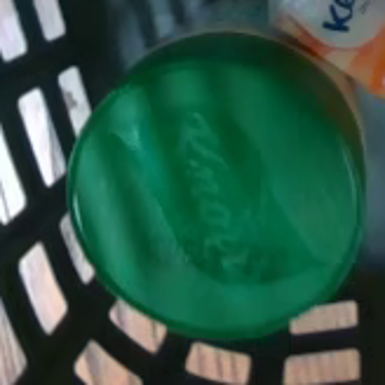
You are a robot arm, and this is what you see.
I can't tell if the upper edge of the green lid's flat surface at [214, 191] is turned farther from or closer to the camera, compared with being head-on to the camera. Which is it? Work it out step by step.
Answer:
Normal (right, down, forward): (-0.21, 0.29, -0.93)
Result: Closer to the camera.
